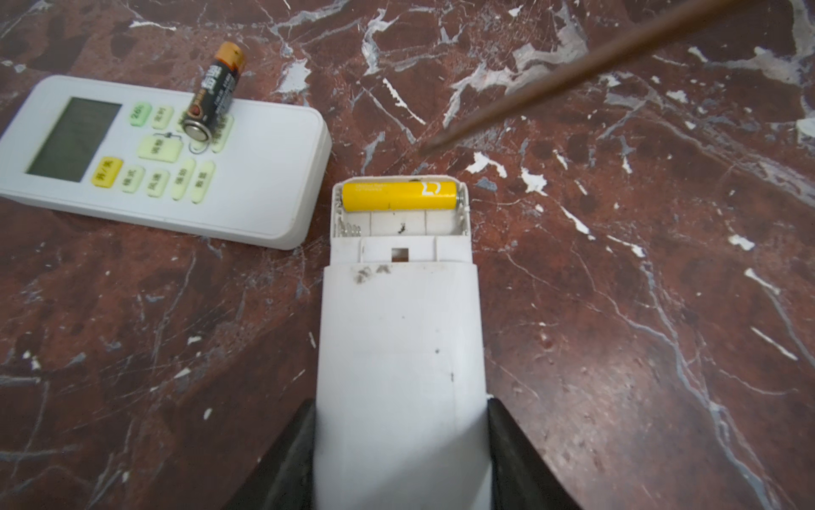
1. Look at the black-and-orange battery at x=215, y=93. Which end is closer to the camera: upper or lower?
Lower.
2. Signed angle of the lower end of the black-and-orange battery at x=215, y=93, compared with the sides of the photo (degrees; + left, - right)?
26
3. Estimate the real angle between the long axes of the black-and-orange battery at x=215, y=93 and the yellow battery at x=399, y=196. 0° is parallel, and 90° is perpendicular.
85°.
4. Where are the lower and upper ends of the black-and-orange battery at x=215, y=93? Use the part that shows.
x=192, y=138 and x=237, y=46
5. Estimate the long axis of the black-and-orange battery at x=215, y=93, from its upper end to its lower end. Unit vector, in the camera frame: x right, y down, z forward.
x=-0.09, y=0.91, z=-0.40
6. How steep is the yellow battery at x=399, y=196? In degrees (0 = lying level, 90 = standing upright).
2°.
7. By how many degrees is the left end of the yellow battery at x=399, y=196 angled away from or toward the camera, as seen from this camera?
Away by 5°.
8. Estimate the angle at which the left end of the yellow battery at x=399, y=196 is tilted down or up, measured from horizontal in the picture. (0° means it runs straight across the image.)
Down by 2°.
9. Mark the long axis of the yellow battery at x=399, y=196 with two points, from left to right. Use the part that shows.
x=342, y=198 and x=457, y=194
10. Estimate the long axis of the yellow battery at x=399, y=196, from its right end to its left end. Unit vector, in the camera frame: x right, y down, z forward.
x=-1.00, y=0.02, z=0.06
